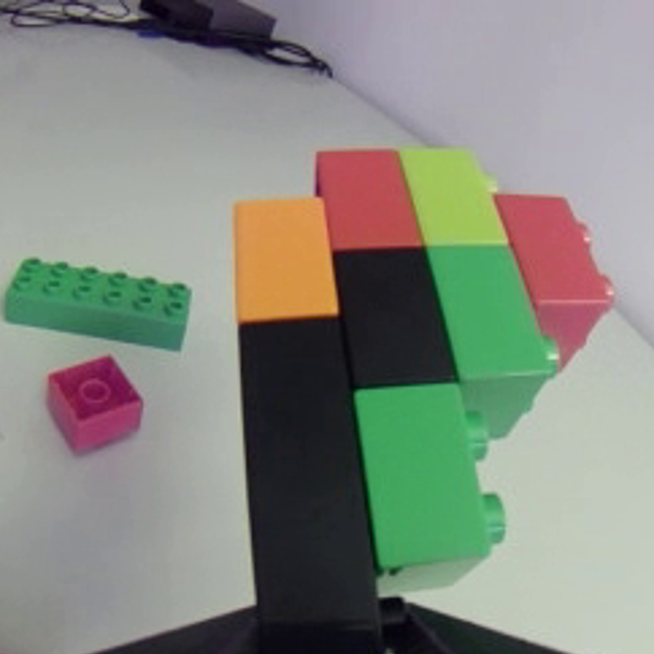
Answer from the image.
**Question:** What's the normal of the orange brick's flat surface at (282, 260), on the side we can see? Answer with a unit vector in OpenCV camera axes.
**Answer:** (0.01, -0.54, -0.84)

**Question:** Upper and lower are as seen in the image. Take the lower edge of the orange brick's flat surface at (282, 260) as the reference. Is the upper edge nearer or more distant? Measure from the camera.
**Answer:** more distant

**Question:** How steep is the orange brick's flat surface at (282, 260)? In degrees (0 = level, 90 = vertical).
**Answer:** 27°

